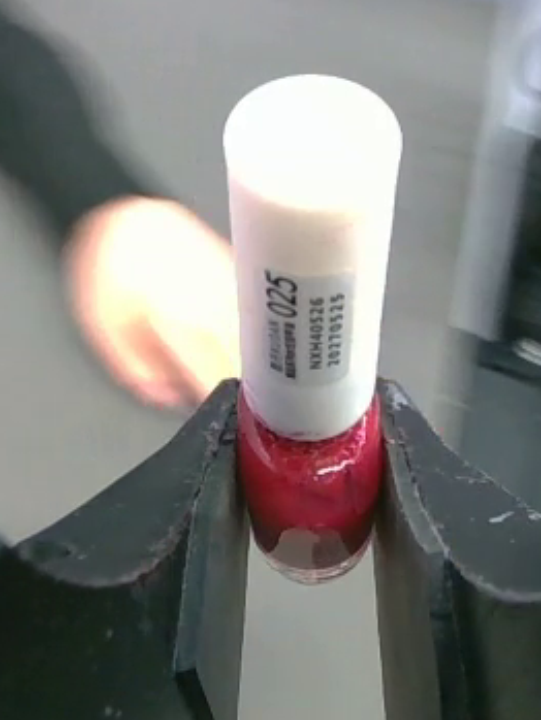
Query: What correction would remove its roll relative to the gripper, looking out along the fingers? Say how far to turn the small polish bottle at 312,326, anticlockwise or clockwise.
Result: 0 deg
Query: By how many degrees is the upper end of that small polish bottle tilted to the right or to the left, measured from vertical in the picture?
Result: Left by 1 deg
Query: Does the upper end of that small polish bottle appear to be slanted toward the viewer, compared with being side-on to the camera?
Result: Yes
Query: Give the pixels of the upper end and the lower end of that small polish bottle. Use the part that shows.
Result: 309,75 and 314,582
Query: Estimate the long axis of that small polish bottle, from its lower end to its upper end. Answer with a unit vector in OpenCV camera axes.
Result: x=-0.04, y=-0.71, z=-0.70
